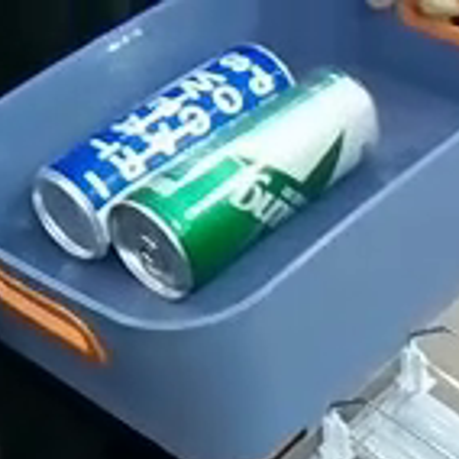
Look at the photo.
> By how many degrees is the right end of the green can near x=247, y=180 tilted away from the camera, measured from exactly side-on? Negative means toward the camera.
31
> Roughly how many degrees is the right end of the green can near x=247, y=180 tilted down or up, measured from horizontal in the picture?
36° up.
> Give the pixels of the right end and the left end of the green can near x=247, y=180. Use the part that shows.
x=370, y=95 and x=129, y=269
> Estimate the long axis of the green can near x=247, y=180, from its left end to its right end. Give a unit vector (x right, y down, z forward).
(0.69, -0.54, 0.48)
